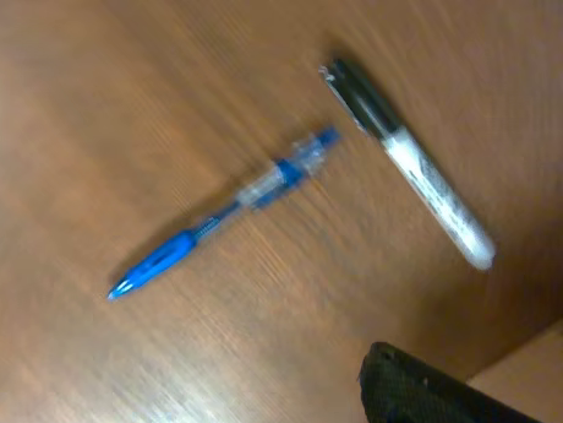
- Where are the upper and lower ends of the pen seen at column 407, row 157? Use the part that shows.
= column 329, row 60 and column 494, row 265
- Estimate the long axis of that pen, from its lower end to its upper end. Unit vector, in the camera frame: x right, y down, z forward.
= [-0.62, -0.72, -0.31]
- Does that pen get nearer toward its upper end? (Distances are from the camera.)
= Yep
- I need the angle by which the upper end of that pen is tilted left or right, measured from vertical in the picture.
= 39 degrees left
